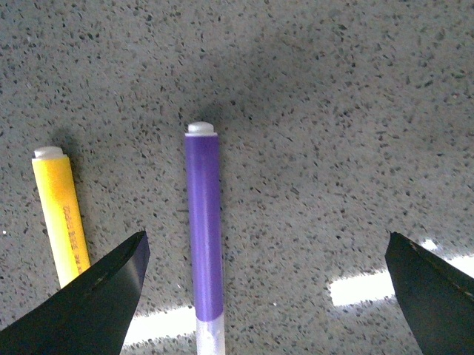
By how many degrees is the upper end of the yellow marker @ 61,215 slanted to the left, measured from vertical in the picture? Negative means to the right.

13

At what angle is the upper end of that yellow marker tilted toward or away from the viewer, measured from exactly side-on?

11° toward

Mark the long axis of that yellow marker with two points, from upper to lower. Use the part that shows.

46,146 and 76,282

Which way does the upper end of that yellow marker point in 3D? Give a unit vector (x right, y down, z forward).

(-0.11, -0.98, -0.16)

